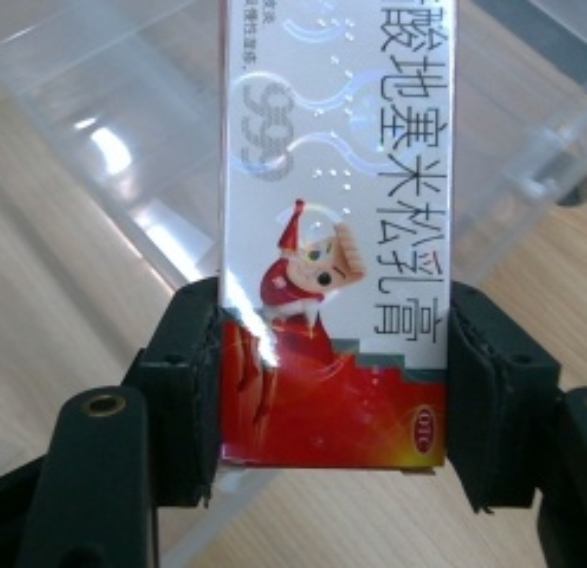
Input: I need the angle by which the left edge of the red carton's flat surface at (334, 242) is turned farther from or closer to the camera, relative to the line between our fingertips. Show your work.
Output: Normal (right, down, forward): (0.00, -0.03, -1.00)
Line between the fingertips: (1.00, 0.01, 0.04)
Result: 2 deg farther.
